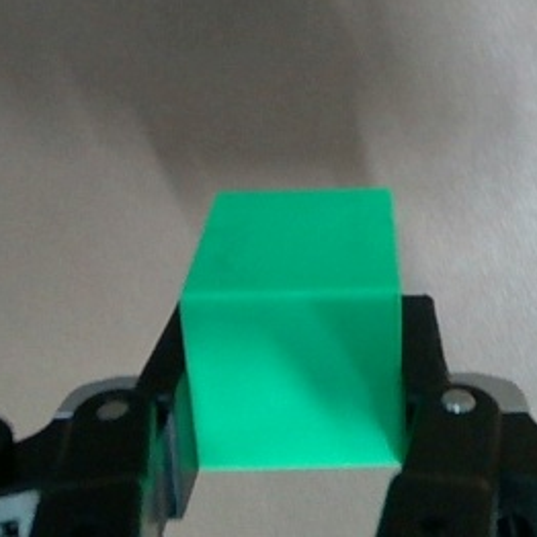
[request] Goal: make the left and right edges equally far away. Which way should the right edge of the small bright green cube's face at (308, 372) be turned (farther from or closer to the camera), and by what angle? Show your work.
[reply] Normal (right, down, forward): x=-0.10, y=0.42, z=-0.90
Result: Turn it 4 degrees farther from the camera
